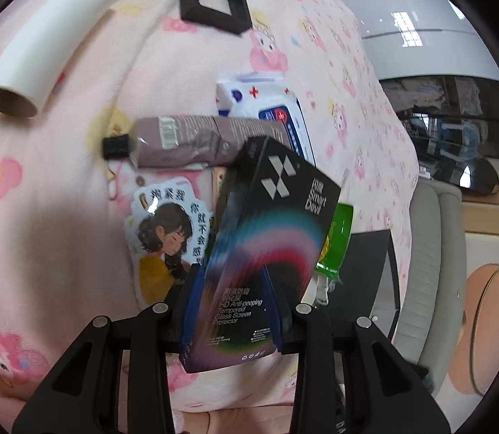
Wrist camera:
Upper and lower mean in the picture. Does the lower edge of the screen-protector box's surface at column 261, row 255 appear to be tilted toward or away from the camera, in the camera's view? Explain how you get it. Normal (right, down, forward): x=0.57, y=0.23, z=-0.79
Result: Away
